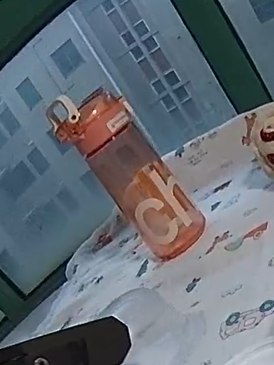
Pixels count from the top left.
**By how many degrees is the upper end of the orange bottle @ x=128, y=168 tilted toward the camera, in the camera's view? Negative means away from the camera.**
4

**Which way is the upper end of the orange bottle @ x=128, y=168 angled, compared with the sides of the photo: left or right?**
Left

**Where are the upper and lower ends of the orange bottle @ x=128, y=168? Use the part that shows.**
x=72, y=86 and x=188, y=249

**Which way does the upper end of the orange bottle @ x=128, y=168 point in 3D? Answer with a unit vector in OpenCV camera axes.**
[-0.60, -0.79, -0.10]

